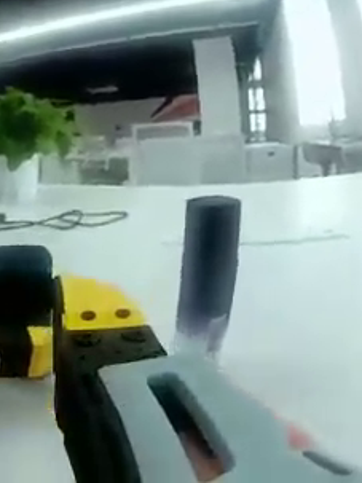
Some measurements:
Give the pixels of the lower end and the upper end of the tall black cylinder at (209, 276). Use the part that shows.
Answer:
(197, 354) and (213, 196)
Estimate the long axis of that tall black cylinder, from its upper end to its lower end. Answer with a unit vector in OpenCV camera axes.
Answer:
(-0.01, 0.96, 0.29)
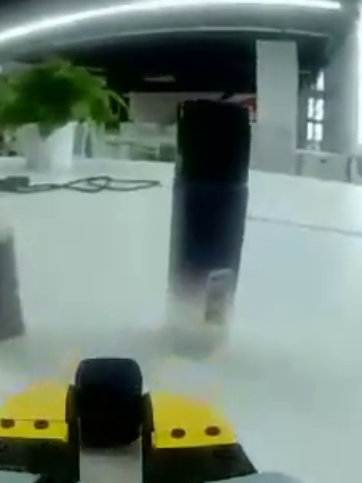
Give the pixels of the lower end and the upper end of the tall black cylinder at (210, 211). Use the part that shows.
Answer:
(198, 323) and (215, 100)
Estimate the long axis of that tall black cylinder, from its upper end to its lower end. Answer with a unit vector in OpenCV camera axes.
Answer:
(-0.06, 0.95, 0.31)
